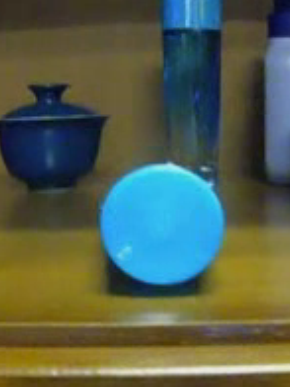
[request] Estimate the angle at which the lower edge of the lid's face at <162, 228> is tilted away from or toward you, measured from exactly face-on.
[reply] 2° toward
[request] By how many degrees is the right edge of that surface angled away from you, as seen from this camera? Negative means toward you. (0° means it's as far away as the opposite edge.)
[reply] -2
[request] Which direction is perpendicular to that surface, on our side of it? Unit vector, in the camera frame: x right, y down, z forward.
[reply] x=-0.06, y=-0.10, z=-0.99
